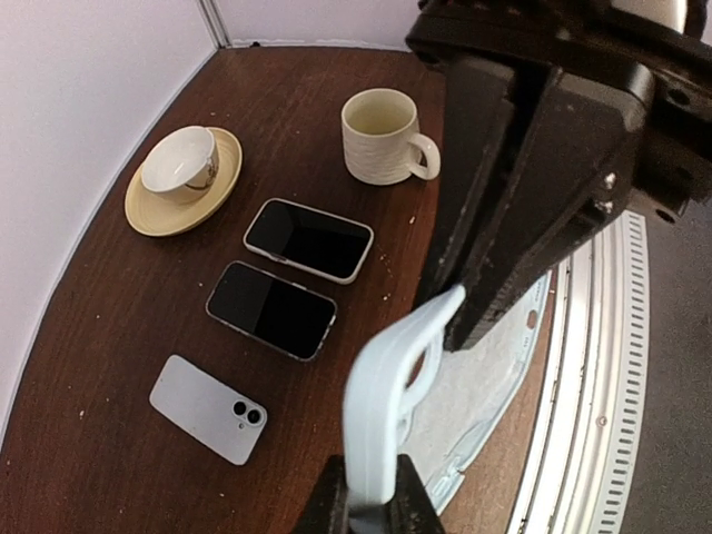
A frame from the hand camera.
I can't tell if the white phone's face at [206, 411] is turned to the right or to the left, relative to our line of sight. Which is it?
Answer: to the left
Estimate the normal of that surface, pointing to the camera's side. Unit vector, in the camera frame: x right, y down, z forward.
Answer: x=-0.14, y=-0.43, z=-0.89
